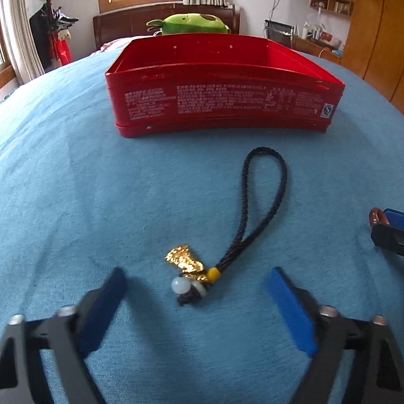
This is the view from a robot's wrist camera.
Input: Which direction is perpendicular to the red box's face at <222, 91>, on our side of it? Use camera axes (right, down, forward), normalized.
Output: [0.17, 0.79, -0.59]
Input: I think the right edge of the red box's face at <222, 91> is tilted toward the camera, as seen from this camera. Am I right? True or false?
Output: False.
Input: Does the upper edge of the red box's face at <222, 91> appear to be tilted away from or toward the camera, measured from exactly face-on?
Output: Toward the camera.
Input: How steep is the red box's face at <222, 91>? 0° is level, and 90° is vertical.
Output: 88 degrees.
